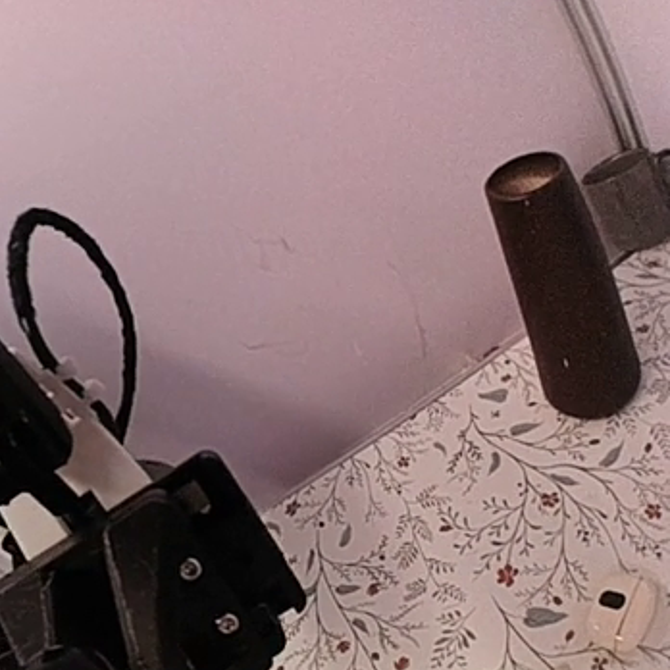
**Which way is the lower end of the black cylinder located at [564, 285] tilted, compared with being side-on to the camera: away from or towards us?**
away from us

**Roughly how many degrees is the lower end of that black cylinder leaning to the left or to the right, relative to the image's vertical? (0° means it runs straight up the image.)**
to the right by 17 deg

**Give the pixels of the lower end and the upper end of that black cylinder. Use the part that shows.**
[598, 418] and [518, 157]

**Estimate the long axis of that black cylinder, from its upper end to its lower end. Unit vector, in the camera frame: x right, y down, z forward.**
[0.43, 0.78, 0.45]

